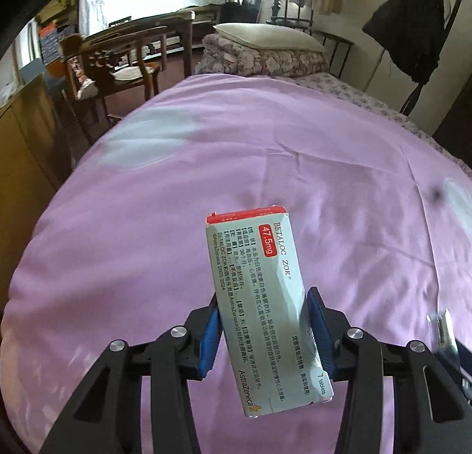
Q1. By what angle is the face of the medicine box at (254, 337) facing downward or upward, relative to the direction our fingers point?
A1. Up by 32°.

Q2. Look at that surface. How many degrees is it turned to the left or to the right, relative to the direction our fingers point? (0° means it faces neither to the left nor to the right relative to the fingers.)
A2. 0°.

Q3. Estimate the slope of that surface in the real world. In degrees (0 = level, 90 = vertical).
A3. 14°.

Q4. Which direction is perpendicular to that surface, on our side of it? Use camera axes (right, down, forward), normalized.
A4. (-0.13, -0.33, -0.93)

